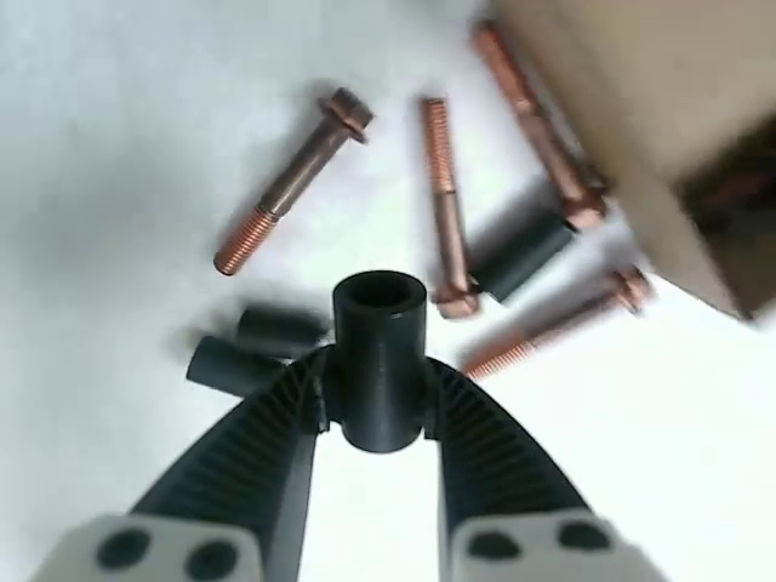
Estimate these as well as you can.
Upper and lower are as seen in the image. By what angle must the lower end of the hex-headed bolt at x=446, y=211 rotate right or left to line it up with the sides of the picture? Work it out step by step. Ends: lower x=460, y=318; upper x=432, y=97
Result: Turn it 7 degrees left.
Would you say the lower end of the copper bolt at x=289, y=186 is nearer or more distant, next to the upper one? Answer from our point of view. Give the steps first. Ends: lower x=220, y=272; upper x=358, y=99
Axis, upper to lower (right, down, forward): (-0.65, 0.70, 0.30)
Result: More distant.
